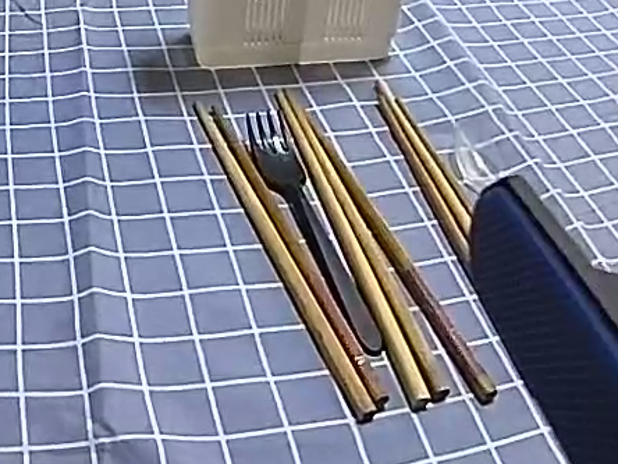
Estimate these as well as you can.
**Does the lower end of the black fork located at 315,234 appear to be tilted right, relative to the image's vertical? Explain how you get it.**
Ends: lower 378,354; upper 252,114
Result: yes

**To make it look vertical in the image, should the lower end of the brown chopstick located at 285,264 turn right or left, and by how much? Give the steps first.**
Ends: lower 368,419; upper 202,106
Result: turn it 28° left

